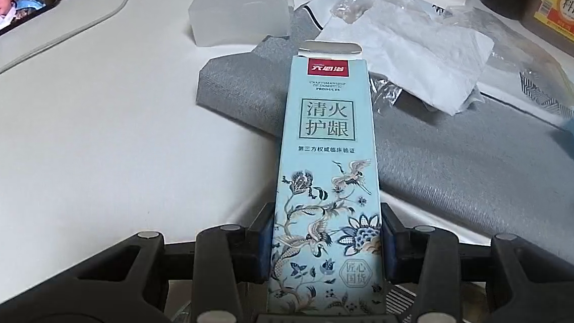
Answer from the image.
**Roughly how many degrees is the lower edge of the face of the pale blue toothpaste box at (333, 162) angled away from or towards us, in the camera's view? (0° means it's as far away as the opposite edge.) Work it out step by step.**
Normal (right, down, forward): x=-0.02, y=-0.59, z=-0.81
Result: 36° towards

